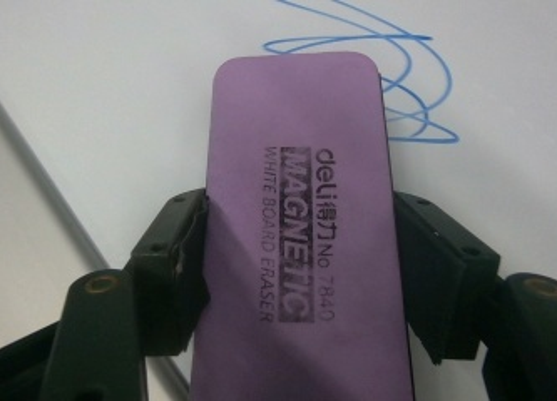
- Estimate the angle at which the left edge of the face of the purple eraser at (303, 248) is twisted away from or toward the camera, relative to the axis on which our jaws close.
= Away from the camera by 6°.
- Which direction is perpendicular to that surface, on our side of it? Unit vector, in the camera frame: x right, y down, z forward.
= (-0.04, -0.26, -0.96)
